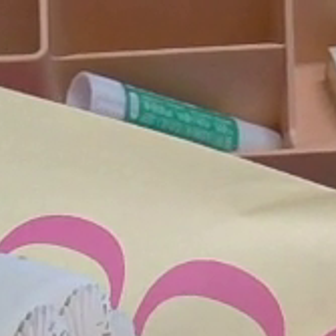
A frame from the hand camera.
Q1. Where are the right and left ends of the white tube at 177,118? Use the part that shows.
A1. 281,148 and 69,86

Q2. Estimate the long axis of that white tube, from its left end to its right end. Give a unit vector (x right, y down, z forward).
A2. x=0.85, y=0.19, z=0.49

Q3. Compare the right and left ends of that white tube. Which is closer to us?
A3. the left end

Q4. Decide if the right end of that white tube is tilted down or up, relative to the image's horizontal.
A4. down

